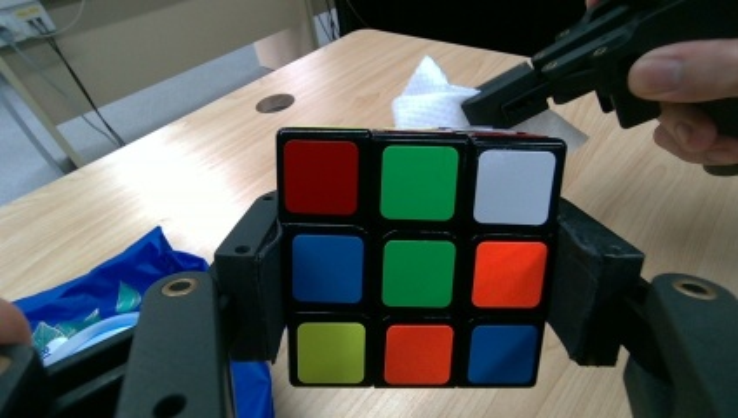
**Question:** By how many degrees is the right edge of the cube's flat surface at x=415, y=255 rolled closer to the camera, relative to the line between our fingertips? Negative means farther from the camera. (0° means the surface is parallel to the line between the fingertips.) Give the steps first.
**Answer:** Normal (right, down, forward): [-0.01, 0.19, -0.98]
Line between the fingertips: [1.00, 0.00, 0.00]
Result: 0

